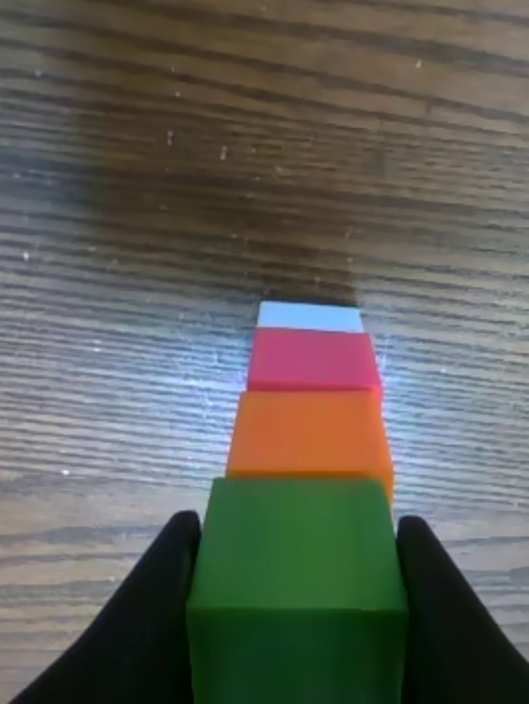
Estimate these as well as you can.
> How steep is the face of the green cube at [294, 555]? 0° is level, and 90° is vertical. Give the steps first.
Normal (right, down, forward): (-0.03, -0.86, -0.51)
Up: (-0.04, 0.39, -0.92)
Result: 82 deg.
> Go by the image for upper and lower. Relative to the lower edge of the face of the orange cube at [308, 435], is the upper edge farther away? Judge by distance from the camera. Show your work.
Normal (right, down, forward): (-0.02, -0.88, -0.48)
Result: Yes.
